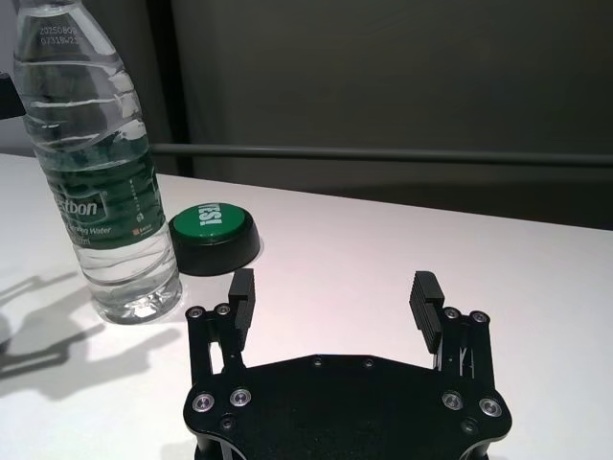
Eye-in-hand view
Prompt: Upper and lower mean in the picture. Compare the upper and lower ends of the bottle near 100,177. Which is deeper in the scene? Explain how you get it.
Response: Ends: upper 39,0; lower 149,320
Axis, lower to upper (right, down, forward): x=-0.05, y=-0.87, z=-0.49
Result: The lower end.

